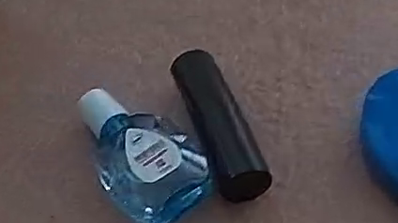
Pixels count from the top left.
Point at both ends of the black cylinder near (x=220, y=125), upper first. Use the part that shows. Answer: (x=185, y=51) and (x=251, y=201)
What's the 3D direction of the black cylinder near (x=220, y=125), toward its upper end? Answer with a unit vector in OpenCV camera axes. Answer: [-0.31, -0.75, 0.59]
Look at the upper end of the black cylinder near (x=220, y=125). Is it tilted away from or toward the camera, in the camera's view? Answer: away
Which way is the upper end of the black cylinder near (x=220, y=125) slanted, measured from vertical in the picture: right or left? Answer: left
